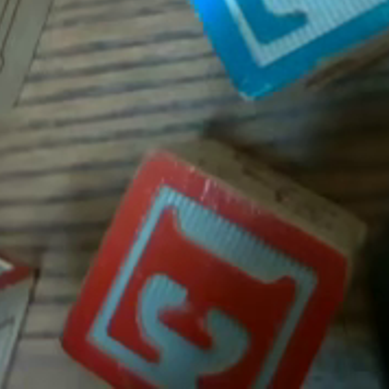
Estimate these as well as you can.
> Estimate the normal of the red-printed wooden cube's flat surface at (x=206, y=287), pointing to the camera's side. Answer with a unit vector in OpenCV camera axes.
x=-0.26, y=0.15, z=-0.95
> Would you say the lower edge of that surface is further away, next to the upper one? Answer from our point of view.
yes
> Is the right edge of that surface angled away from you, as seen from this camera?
no
